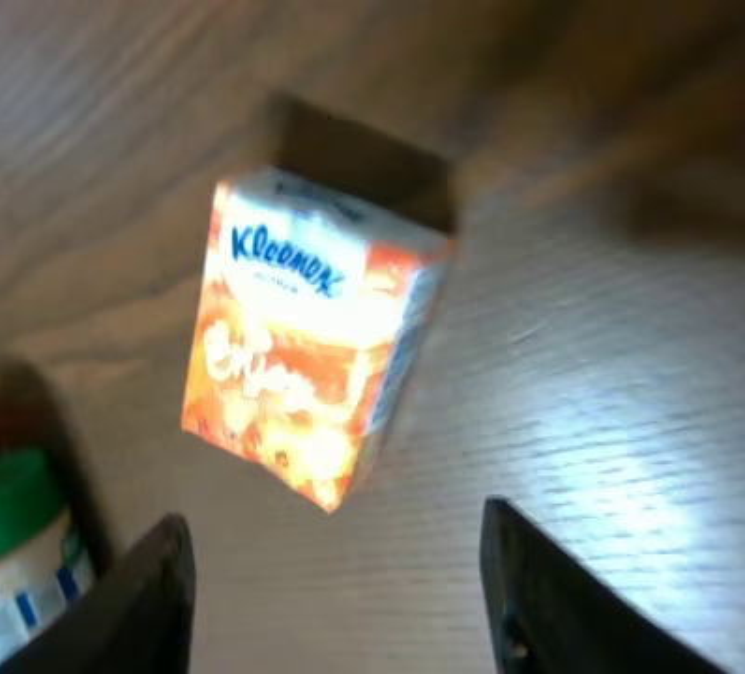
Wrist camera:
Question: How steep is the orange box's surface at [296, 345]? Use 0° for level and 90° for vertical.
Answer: 6 degrees

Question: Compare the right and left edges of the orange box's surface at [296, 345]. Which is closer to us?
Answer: right

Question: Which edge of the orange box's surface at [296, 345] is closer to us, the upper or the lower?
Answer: upper

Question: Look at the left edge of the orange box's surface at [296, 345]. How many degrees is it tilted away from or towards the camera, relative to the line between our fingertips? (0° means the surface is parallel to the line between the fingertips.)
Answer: away by 25 degrees

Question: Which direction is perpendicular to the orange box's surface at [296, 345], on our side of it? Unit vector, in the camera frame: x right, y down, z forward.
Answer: (-0.36, 0.38, -0.86)

